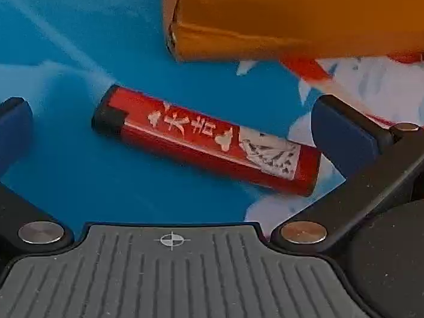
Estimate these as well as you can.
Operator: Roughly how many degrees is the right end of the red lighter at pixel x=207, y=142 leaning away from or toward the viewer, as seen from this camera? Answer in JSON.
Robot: {"direction": "toward", "degrees": 3}
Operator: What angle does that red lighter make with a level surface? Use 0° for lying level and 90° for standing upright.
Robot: 1°
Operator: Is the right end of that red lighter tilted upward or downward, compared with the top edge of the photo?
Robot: Down
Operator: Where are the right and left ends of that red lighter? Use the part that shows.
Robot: x=318, y=176 and x=98, y=102
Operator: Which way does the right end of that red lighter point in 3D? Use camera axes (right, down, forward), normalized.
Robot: [0.94, 0.33, -0.03]
